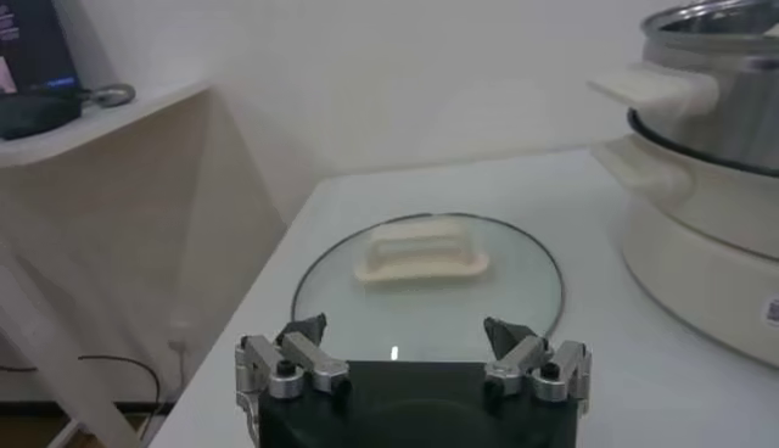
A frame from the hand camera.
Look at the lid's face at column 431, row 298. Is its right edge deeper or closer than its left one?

Closer

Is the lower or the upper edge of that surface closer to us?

The lower edge

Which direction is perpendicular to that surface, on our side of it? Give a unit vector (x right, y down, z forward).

x=-0.18, y=-0.84, z=-0.51

